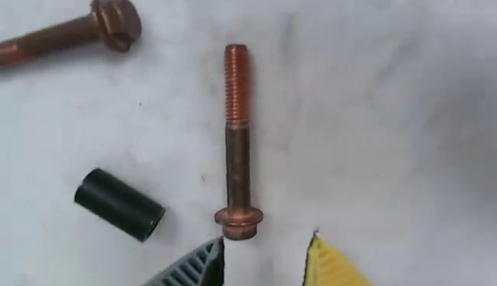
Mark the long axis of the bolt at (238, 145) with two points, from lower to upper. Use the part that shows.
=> (239, 239) and (237, 44)
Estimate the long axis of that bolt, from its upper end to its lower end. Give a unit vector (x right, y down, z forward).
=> x=0.00, y=0.98, z=0.18
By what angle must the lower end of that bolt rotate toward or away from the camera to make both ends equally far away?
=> turn it 12° toward the camera
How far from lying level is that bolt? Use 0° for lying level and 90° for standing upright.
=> 1°
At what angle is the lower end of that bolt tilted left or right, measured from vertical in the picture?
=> 1° right
